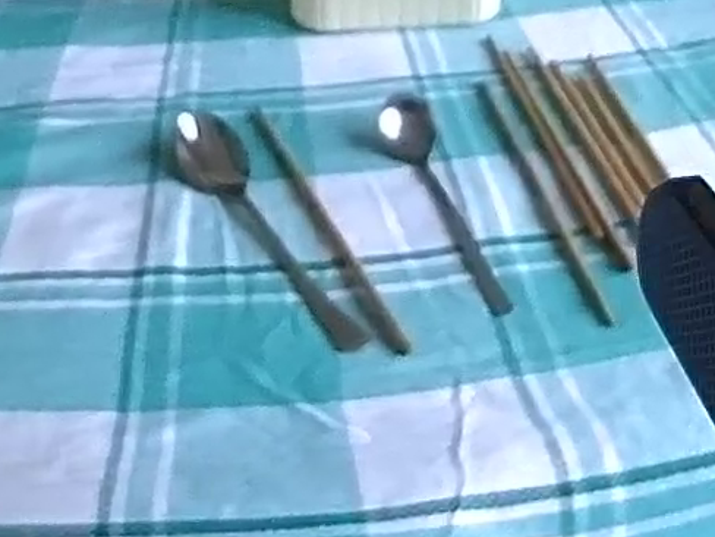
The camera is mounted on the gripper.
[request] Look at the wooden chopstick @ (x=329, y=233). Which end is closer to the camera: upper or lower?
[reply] the lower end
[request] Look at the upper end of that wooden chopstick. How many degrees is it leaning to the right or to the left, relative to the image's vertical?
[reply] 31° to the left
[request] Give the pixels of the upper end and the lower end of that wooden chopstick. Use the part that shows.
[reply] (x=254, y=110) and (x=405, y=356)
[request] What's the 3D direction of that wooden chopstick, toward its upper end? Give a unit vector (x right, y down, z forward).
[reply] (-0.39, -0.63, 0.67)
